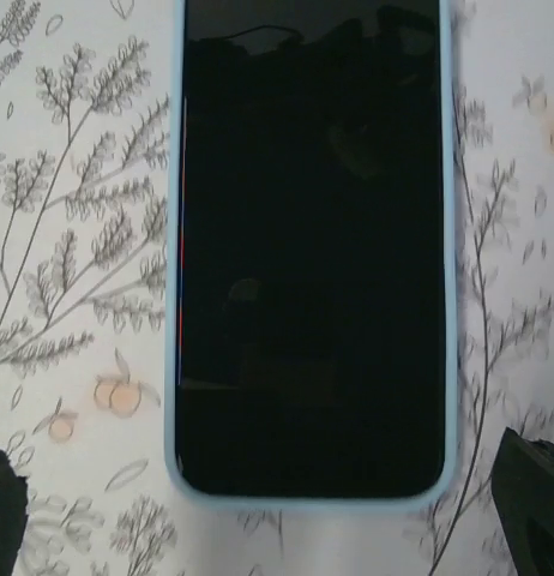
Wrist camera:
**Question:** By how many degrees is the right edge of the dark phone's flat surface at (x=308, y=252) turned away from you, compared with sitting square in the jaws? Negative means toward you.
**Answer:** 0

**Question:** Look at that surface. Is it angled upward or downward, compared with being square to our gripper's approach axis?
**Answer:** Upward

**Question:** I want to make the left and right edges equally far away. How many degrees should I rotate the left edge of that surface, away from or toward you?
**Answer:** Turn it 4° away from me

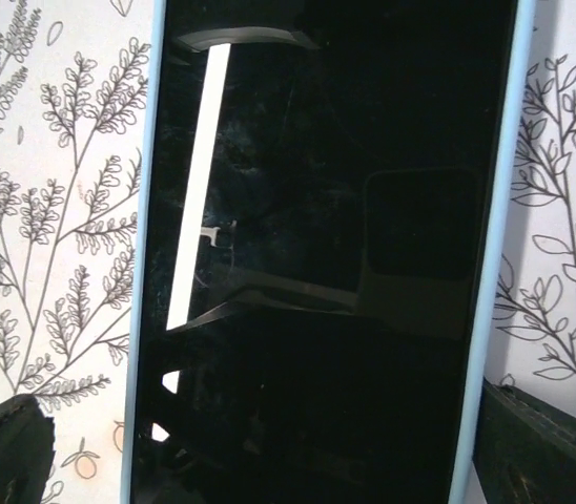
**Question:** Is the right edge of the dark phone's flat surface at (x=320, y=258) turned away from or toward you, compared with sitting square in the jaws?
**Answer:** Toward me

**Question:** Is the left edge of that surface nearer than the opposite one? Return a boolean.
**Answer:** False

